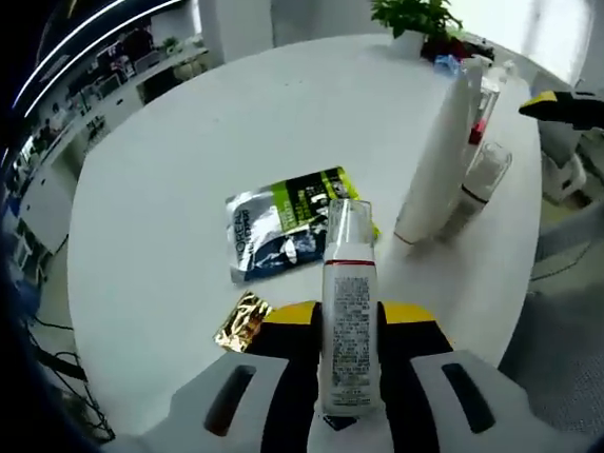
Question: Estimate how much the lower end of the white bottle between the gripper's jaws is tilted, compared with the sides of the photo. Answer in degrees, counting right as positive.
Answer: 0

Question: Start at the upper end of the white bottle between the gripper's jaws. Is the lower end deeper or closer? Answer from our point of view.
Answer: Closer

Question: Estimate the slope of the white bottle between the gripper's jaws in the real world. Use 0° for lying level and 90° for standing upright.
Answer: 1°

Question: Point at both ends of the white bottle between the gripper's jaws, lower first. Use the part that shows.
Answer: (350,415) and (348,199)

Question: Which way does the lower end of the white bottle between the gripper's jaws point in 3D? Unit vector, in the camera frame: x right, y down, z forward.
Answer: (-0.11, 0.84, -0.53)

